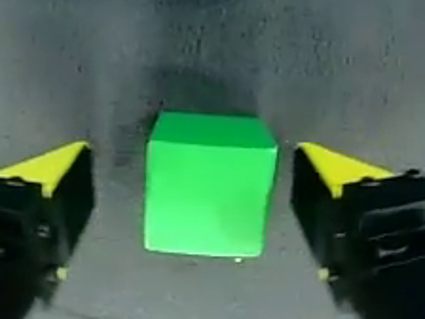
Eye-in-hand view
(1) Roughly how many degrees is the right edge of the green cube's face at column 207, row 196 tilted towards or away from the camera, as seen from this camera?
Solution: 1° away from the camera.
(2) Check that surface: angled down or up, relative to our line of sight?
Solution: Down.
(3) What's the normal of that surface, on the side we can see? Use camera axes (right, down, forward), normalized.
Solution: [0.03, 0.35, -0.94]
